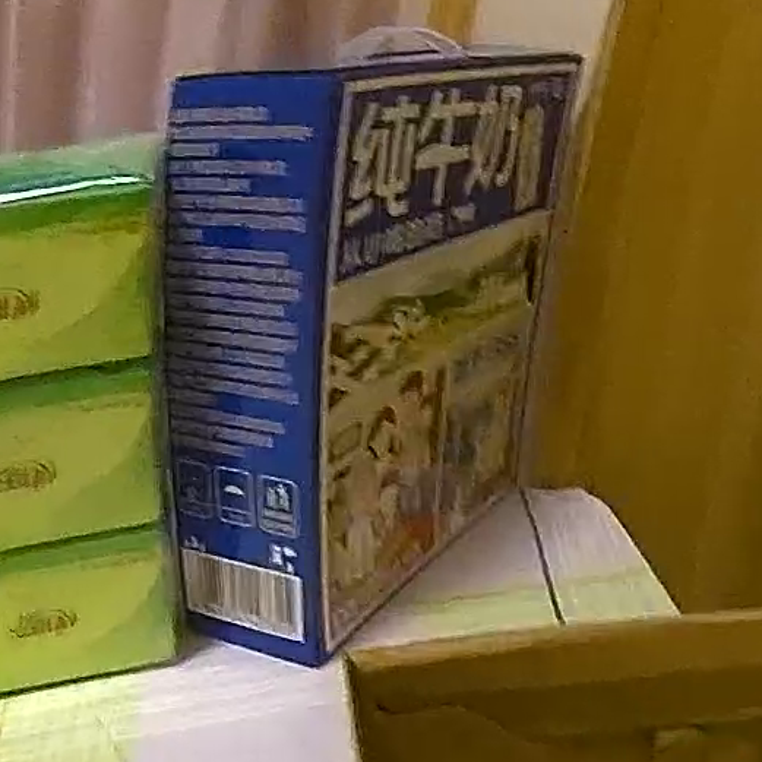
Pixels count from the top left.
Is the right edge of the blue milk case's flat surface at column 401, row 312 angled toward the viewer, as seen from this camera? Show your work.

Normal (right, down, forward): x=0.84, y=0.19, z=-0.51
Result: no

